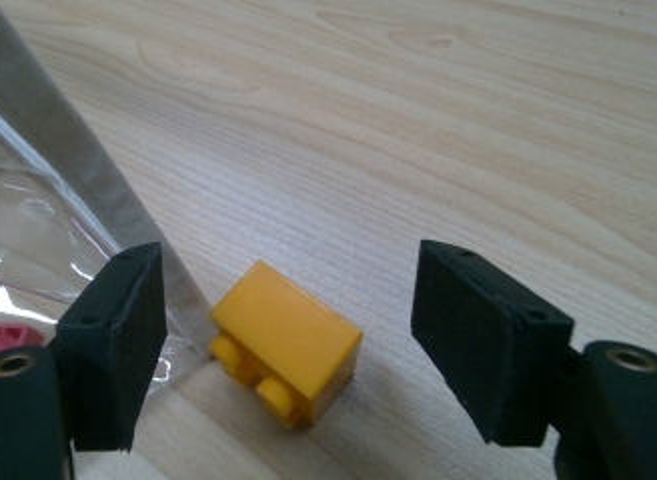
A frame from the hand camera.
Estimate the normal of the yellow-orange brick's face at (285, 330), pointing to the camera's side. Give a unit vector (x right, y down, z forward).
[0.06, -0.55, -0.83]
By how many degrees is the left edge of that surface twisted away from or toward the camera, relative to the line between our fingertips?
6° away from the camera
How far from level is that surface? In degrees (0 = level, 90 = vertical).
3°
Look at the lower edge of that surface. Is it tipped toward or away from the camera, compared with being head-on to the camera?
Toward the camera
